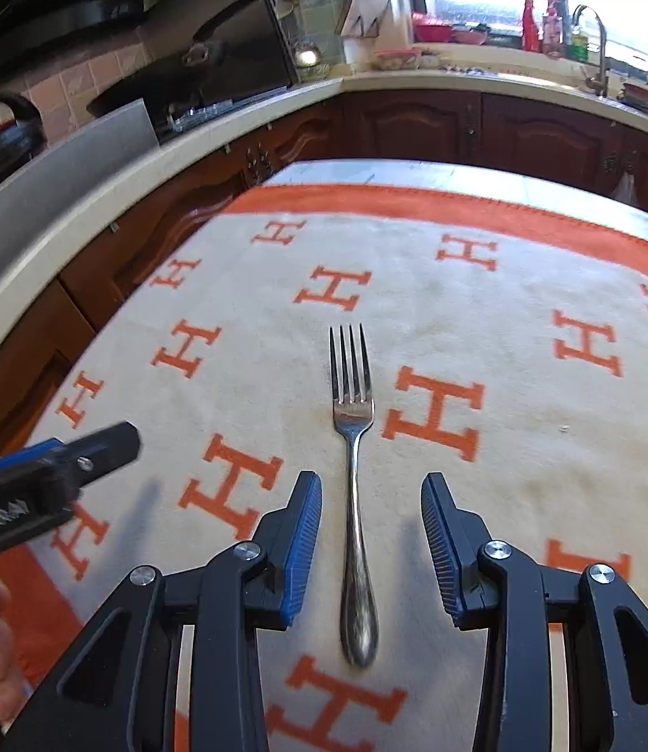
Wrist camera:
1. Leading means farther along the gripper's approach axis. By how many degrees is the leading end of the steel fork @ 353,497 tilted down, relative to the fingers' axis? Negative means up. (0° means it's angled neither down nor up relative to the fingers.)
-41
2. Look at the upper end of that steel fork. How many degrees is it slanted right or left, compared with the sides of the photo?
Left by 2 deg
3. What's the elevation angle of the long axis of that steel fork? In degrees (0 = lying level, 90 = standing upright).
1 deg
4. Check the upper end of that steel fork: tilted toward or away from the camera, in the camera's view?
Away
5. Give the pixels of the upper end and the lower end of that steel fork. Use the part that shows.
350,323 and 359,668
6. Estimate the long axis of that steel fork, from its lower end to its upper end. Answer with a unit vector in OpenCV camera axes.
x=0.03, y=-0.79, z=0.61
